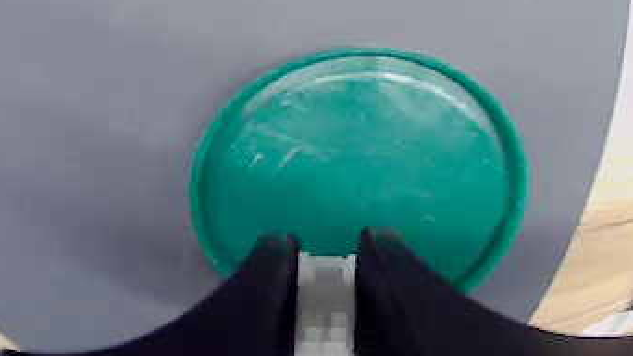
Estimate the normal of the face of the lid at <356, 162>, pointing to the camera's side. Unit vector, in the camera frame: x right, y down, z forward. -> x=-0.07, y=0.31, z=-0.95
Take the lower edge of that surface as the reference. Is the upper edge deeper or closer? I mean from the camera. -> Closer.
